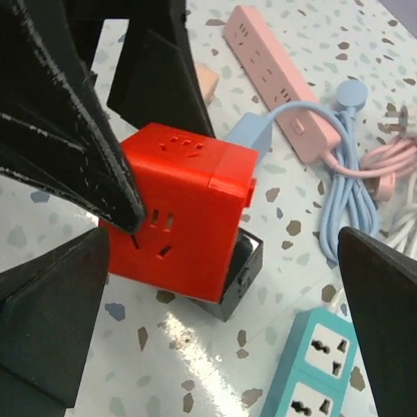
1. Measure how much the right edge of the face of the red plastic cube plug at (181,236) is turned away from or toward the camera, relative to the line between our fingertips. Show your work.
Normal (right, down, forward): [-0.15, 0.42, -0.89]
Line between the fingertips: [1.00, 0.00, -0.05]
Result: toward by 6 degrees
